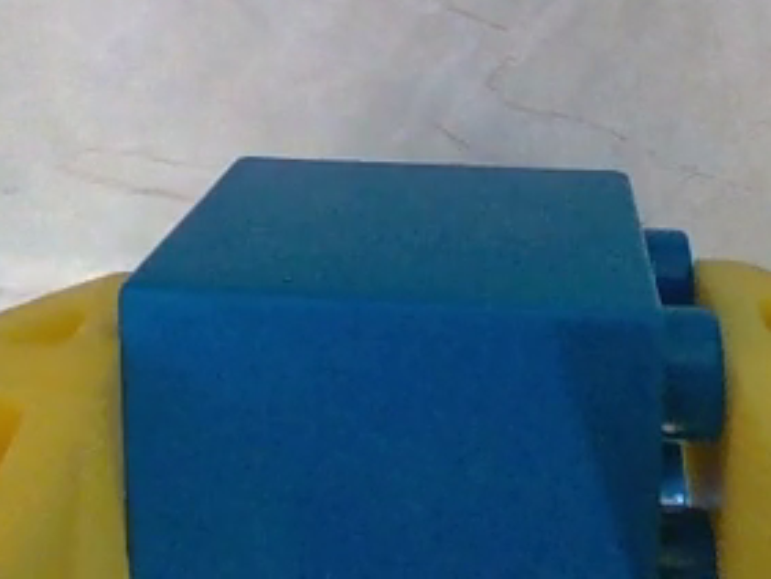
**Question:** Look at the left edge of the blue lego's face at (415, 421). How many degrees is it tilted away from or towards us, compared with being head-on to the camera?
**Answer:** 5° away

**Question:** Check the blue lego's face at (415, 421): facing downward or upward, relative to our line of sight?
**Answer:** down

